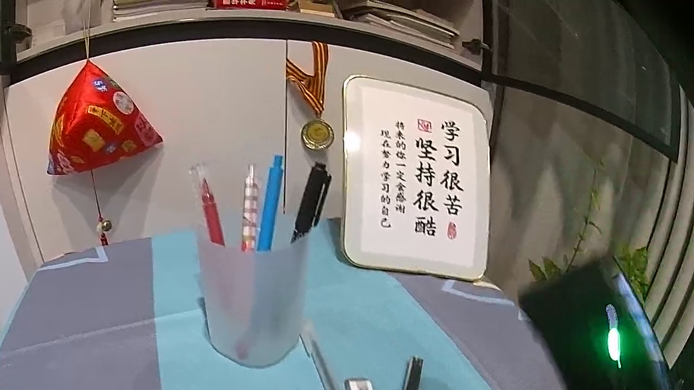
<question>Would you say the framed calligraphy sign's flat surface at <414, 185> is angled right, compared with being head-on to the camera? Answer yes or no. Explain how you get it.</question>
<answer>Normal (right, down, forward): [0.19, -0.15, -0.97]
Result: yes</answer>
